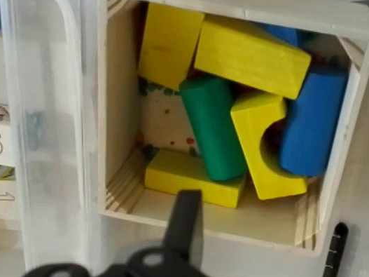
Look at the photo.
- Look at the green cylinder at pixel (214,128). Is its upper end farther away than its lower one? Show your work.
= Ends: upper (200,75); lower (227,180)
Axis, lower to upper (right, down, forward): [-0.26, -0.90, -0.34]
Result: no
